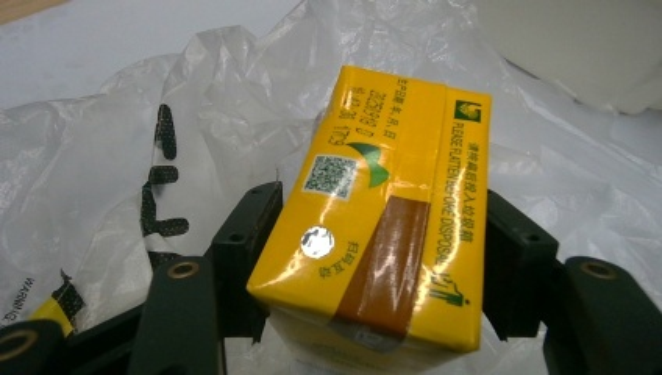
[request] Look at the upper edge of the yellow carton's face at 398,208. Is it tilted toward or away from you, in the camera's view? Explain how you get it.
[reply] Normal (right, down, forward): (0.02, -0.52, -0.85)
Result: away
